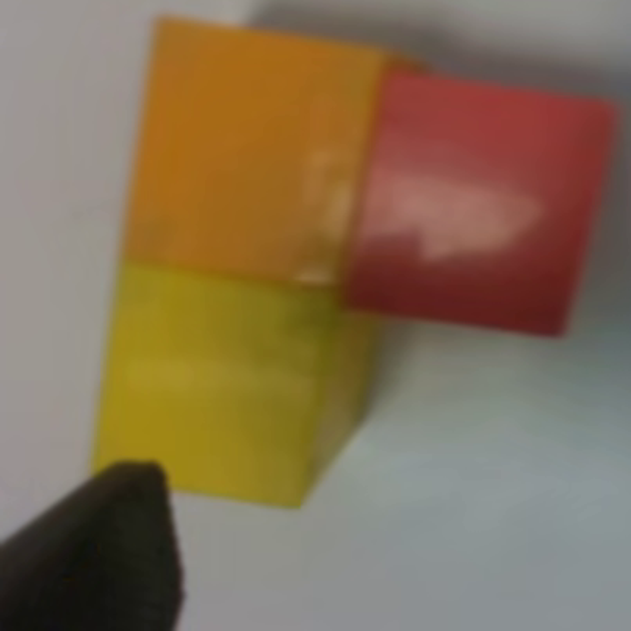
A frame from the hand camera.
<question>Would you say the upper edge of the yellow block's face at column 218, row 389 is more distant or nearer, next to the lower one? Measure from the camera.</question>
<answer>nearer</answer>
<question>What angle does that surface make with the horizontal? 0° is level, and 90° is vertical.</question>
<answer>3 degrees</answer>
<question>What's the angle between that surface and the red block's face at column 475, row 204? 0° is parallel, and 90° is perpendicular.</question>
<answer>3 degrees</answer>
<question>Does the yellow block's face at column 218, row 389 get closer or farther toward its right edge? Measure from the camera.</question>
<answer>closer</answer>
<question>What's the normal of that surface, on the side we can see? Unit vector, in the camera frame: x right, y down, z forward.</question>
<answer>[-0.26, 0.14, -0.95]</answer>
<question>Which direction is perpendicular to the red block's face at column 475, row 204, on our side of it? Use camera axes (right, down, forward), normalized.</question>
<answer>[-0.23, 0.18, -0.96]</answer>
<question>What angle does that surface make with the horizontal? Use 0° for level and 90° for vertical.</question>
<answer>3 degrees</answer>
